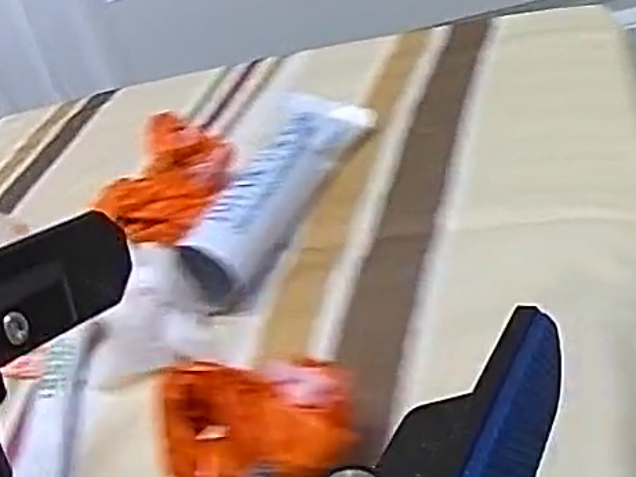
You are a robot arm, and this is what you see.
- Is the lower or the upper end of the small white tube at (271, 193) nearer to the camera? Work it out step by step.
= Ends: lower (202, 298); upper (346, 89)
Axis, upper to lower (right, down, forward): (-0.36, 0.59, -0.73)
Result: Lower
